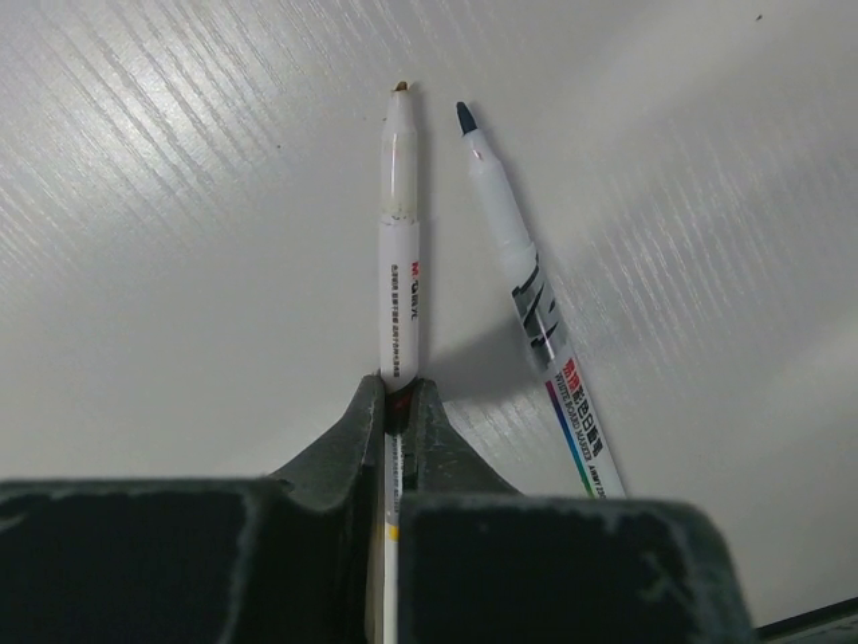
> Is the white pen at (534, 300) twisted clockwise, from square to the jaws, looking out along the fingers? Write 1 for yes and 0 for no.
0
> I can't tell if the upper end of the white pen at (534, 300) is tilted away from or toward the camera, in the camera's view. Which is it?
toward
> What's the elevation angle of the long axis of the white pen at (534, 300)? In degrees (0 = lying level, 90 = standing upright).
4°
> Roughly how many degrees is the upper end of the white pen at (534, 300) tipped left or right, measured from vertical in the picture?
20° left
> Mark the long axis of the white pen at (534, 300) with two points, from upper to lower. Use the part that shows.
(460, 102) and (607, 501)
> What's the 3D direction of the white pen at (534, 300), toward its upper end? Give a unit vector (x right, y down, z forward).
[-0.39, -0.88, -0.27]
